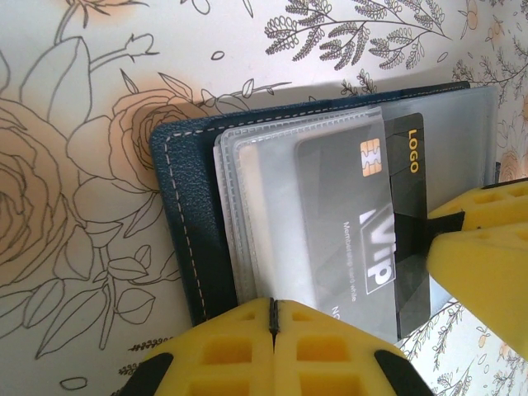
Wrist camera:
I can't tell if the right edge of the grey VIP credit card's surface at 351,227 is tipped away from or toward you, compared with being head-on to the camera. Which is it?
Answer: Away from me.
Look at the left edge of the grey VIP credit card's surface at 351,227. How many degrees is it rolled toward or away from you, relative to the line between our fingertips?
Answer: 32° toward me.
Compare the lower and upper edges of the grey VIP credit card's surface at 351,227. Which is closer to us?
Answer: The upper edge.
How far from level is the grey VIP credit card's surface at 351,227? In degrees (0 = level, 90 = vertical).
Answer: 5°.
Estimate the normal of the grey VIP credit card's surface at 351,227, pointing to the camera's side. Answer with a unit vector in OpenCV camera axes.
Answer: x=0.51, y=0.12, z=-0.85
